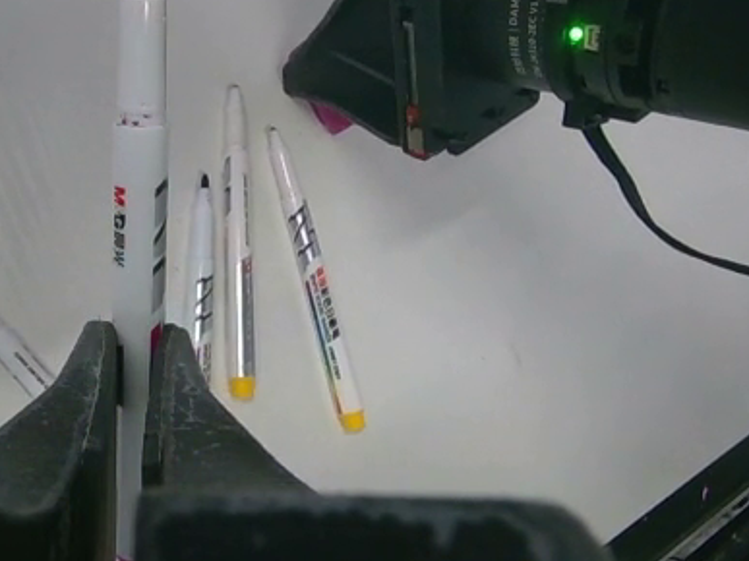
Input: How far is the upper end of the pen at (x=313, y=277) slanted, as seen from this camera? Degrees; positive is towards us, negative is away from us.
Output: -3
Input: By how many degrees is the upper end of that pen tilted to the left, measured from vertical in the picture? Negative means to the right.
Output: 15
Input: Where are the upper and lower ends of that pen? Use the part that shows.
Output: (x=273, y=127) and (x=355, y=432)
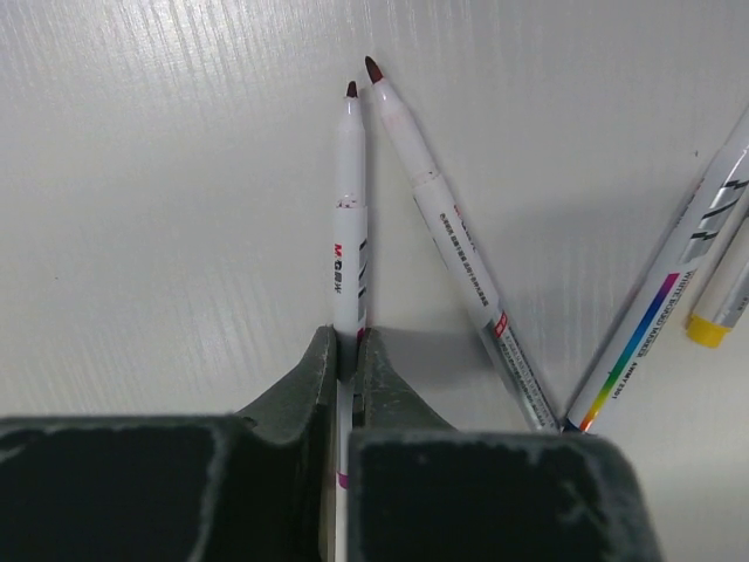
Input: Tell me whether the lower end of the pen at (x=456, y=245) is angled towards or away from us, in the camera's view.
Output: Away from us.
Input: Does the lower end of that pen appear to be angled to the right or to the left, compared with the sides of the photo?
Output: To the right.
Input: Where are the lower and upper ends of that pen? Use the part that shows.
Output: (x=543, y=435) and (x=369, y=56)
